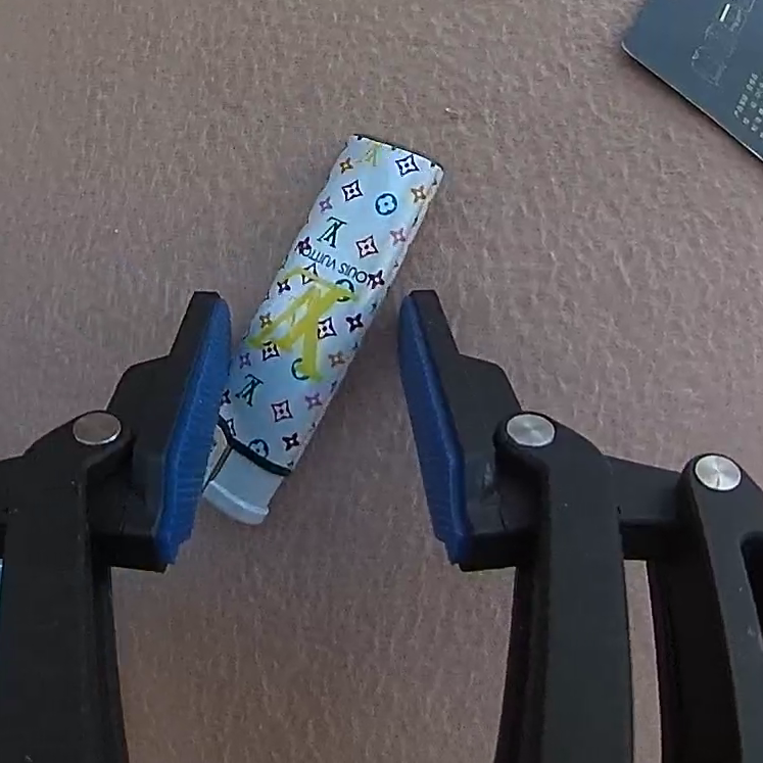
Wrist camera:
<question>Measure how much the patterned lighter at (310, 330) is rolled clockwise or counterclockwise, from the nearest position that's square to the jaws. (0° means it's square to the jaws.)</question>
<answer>28° clockwise</answer>
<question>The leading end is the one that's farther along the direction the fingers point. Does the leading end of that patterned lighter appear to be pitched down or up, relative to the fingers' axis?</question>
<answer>up</answer>
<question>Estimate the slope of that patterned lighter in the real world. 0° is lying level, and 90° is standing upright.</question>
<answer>4°</answer>
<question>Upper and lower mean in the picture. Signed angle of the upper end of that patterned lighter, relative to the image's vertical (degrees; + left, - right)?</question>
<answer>-25</answer>
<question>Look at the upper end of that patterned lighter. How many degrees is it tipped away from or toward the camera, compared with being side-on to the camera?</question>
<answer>2° away from the camera</answer>
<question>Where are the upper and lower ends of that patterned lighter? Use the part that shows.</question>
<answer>(393, 142) and (222, 515)</answer>
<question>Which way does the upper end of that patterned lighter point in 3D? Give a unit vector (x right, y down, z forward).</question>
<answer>(0.39, -0.92, 0.00)</answer>
